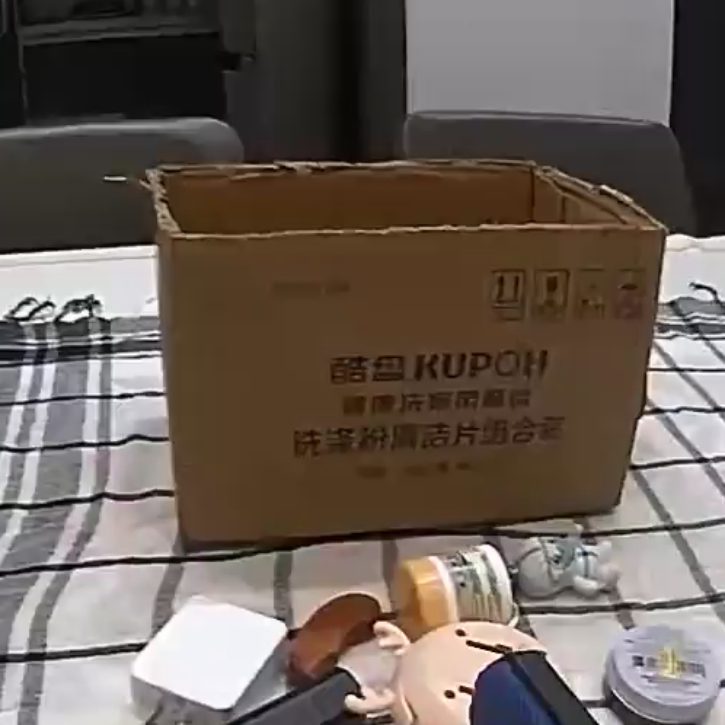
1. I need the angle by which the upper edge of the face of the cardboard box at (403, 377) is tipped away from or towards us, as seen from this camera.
Towards us by 26 degrees.
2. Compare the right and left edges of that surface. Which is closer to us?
The left edge.
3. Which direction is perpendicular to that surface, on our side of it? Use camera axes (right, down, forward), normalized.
x=0.23, y=0.41, z=-0.88
